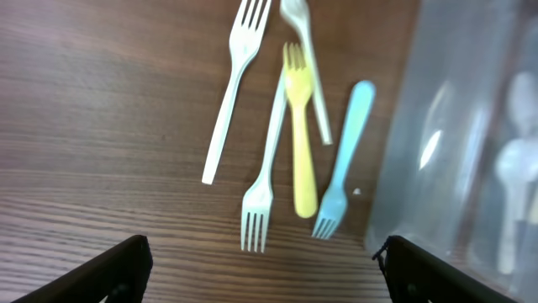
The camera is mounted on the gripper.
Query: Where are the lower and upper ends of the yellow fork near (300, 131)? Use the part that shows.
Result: (306, 217) and (294, 43)
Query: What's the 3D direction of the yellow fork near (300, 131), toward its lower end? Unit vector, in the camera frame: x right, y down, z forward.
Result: x=0.08, y=0.99, z=0.08
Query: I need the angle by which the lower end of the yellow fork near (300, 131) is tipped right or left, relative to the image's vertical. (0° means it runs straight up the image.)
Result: 4° right.
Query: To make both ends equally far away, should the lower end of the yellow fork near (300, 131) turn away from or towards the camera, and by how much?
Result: Turn it 1° towards the camera.
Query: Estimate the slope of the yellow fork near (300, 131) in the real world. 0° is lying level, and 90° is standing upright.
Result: 0°.
